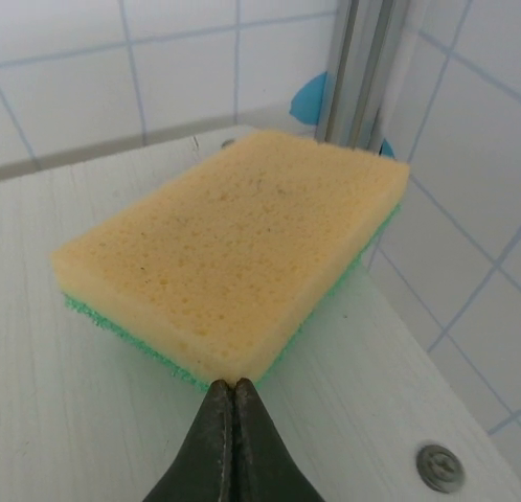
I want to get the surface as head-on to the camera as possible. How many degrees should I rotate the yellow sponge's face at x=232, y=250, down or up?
Turn it down by 47 degrees.
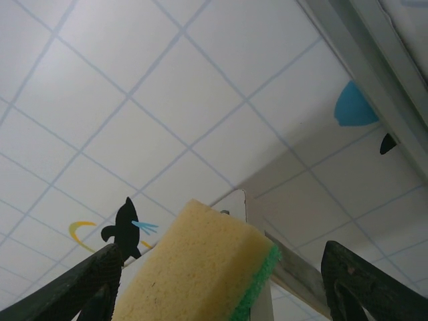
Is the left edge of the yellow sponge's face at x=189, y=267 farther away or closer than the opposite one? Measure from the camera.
Farther away.
